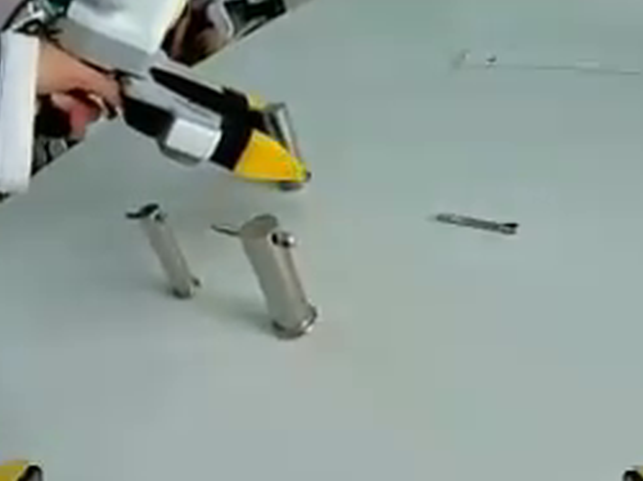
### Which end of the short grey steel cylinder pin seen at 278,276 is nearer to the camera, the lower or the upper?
the upper end

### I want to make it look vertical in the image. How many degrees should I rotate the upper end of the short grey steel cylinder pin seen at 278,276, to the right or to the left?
turn it 21° to the right

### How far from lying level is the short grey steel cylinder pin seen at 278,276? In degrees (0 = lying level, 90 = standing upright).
89°

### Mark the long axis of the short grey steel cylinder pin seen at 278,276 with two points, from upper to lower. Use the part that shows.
255,217 and 301,335

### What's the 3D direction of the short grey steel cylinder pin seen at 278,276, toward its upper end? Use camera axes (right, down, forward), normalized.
[-0.24, -0.78, -0.58]

